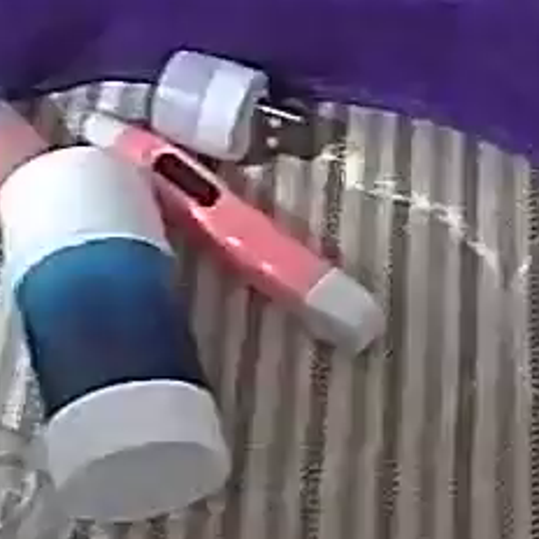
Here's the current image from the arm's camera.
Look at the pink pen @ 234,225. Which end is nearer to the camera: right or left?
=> right
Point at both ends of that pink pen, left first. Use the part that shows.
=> 95,106 and 374,341
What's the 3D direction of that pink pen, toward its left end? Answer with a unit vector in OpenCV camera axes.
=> [-0.69, -0.58, 0.42]
